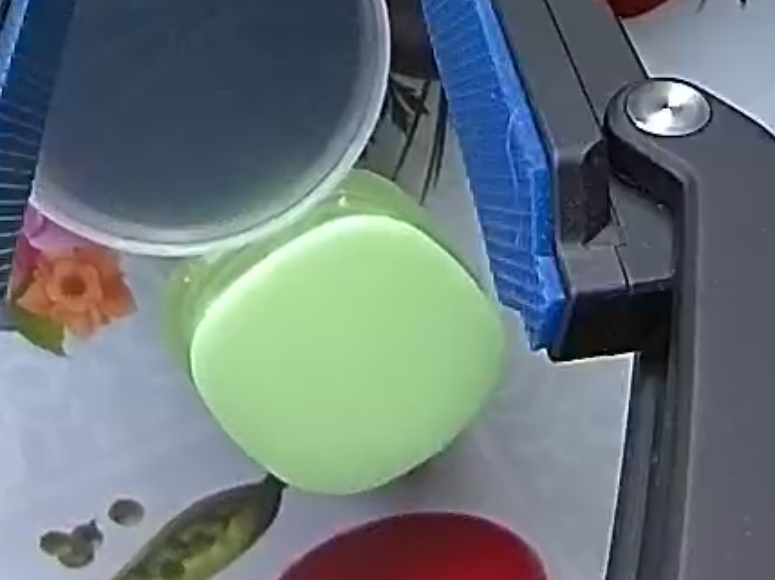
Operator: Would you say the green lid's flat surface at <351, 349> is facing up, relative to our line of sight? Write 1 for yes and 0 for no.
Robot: 0
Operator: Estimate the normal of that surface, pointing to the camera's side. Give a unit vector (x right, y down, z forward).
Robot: x=0.20, y=0.24, z=-0.95
